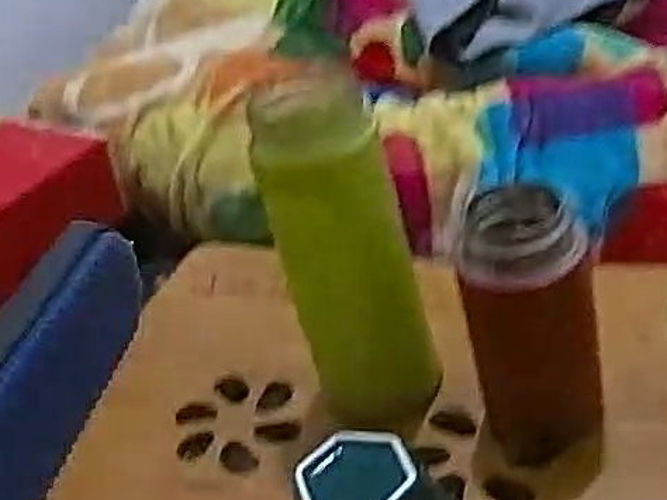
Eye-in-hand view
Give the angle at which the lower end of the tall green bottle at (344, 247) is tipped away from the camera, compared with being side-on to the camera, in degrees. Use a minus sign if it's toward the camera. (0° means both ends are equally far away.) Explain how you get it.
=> Ends: lower (399, 422); upper (294, 69)
Axis, upper to lower (right, down, forward): (0.24, 0.82, 0.52)
Result: 33
